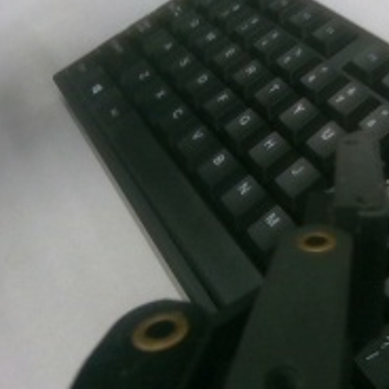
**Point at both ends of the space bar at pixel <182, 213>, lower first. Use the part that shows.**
<245, 301> and <118, 124>

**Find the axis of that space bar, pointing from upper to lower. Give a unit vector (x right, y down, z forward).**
x=0.45, y=0.60, z=-0.67

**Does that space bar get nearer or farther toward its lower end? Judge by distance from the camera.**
nearer

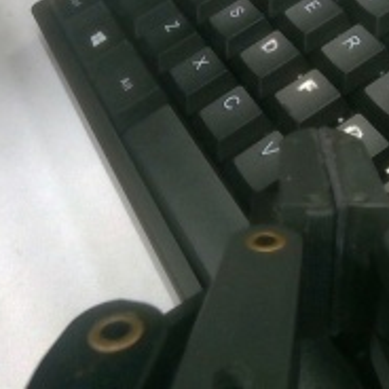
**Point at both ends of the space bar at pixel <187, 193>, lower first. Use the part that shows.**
<228, 273> and <146, 114>

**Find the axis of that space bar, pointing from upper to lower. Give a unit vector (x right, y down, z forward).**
x=0.41, y=0.77, z=-0.48

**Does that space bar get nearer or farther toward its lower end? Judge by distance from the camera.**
nearer

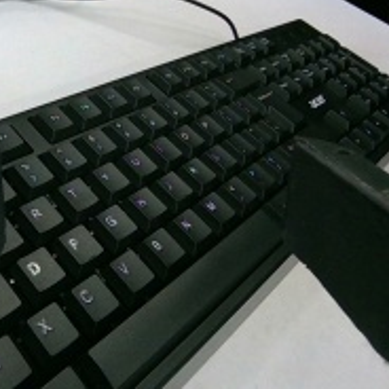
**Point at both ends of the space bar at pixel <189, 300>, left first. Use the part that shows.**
<99, 378> and <275, 224>

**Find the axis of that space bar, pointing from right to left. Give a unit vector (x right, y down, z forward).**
x=-0.60, y=0.39, z=-0.70

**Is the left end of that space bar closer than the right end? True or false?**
true

